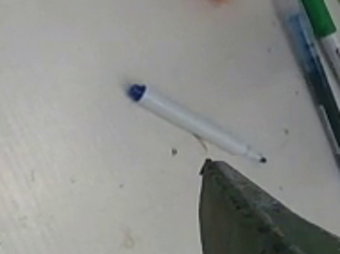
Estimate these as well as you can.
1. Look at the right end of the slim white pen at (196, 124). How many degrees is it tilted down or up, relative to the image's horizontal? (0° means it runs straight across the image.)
Down by 28°
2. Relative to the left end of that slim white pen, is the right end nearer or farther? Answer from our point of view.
Farther
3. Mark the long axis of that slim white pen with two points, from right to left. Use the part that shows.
(265, 162) and (128, 88)
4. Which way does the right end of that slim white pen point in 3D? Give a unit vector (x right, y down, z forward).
(0.81, 0.43, 0.39)
